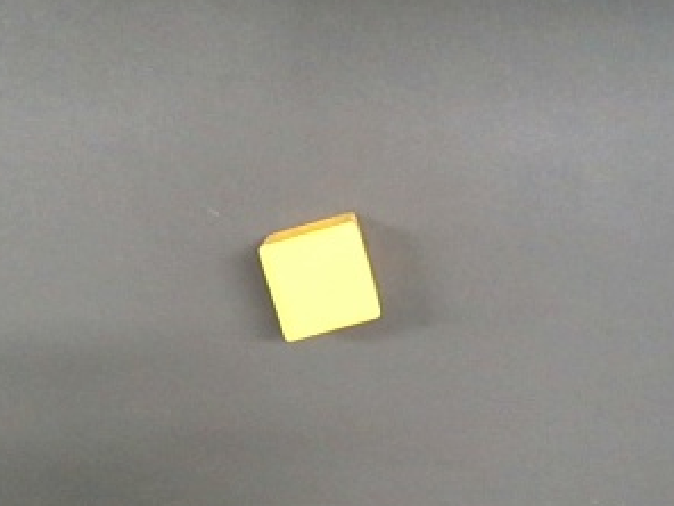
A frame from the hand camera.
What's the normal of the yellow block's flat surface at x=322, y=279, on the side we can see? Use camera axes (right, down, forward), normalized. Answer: x=0.04, y=0.10, z=-0.99
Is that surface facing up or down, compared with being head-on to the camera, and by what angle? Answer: down by 8°
